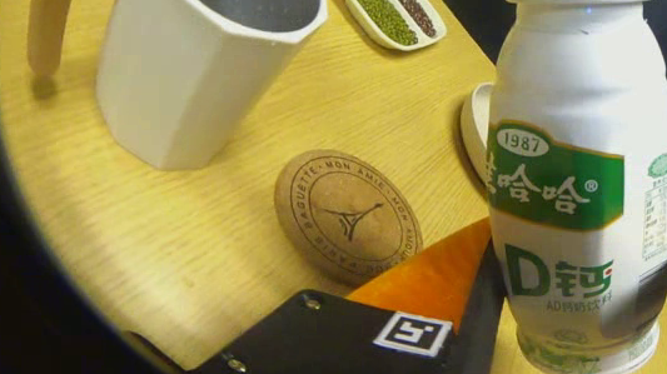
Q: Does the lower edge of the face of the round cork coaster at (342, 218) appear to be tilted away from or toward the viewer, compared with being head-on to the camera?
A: Toward
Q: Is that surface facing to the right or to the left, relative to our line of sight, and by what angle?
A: Right by 32 degrees
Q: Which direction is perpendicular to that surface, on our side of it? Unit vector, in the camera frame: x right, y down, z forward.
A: [0.48, -0.48, -0.73]
